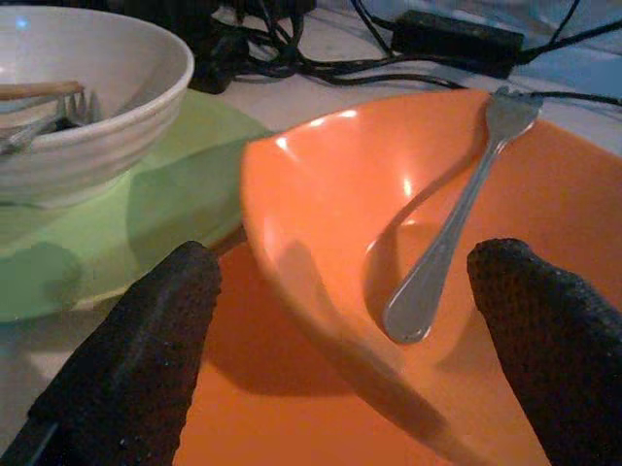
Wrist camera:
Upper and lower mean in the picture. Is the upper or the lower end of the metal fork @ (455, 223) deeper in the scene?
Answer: The upper end
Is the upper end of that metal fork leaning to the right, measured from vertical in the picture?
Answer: Yes
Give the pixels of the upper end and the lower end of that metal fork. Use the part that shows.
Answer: (521, 91) and (395, 342)
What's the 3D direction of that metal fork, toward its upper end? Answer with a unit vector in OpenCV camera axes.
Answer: x=0.52, y=-0.77, z=0.36
